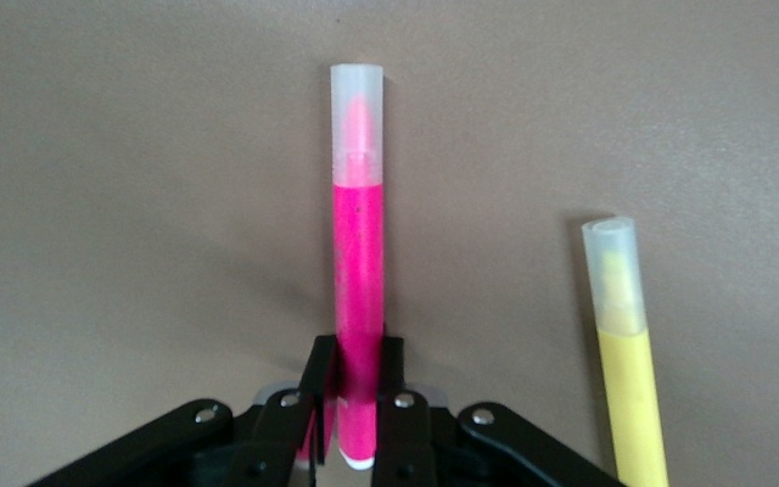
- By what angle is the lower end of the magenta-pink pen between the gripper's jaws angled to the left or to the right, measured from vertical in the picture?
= 0 degrees
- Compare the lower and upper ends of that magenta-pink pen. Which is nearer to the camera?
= upper
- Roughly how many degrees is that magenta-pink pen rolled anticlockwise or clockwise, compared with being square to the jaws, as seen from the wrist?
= 1 degree clockwise
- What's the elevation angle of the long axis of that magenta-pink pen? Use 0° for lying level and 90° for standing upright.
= 2 degrees
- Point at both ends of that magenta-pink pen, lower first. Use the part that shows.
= (358, 469) and (357, 64)
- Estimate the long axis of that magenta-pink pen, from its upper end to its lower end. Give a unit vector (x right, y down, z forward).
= [-0.01, 0.97, 0.24]
